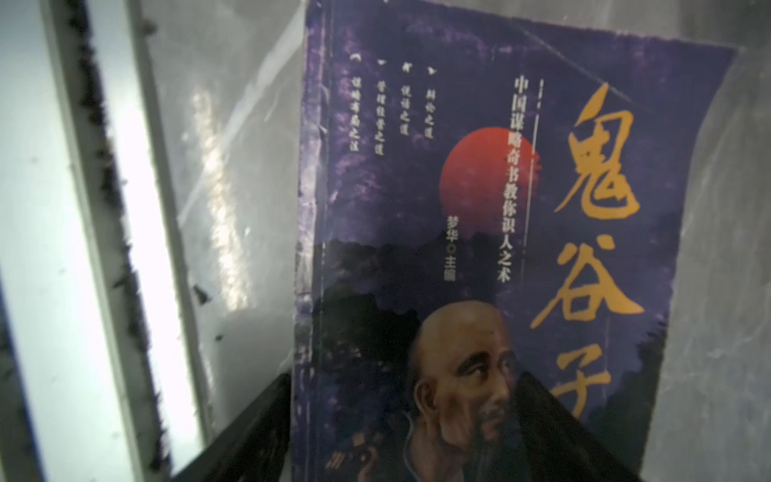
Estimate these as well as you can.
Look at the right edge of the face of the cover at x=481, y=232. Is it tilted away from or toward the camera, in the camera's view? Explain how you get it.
Normal (right, down, forward): (0.17, 0.12, -0.98)
Result: away
